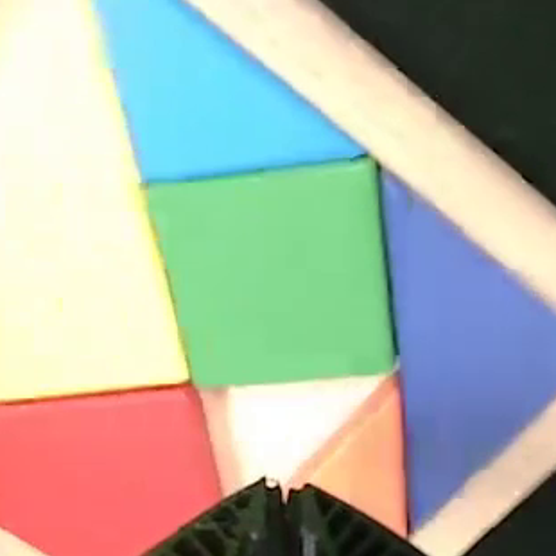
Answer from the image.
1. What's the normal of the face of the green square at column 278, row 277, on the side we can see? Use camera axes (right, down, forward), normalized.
x=-0.13, y=0.27, z=-0.96
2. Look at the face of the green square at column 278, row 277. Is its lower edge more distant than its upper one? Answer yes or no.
Yes
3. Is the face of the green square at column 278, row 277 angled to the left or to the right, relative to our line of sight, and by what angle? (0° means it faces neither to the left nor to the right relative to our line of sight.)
7° left
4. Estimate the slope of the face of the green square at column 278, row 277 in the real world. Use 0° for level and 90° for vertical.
2°
